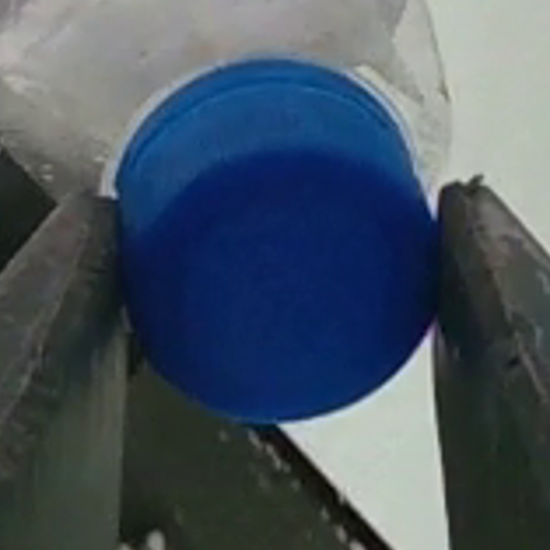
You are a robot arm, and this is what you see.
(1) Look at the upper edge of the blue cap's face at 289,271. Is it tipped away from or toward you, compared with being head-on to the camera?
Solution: toward me
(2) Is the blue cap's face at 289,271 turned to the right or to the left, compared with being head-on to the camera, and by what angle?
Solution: to the right by 6°
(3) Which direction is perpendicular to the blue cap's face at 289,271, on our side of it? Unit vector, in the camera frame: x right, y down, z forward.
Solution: (0.10, 0.40, -0.91)
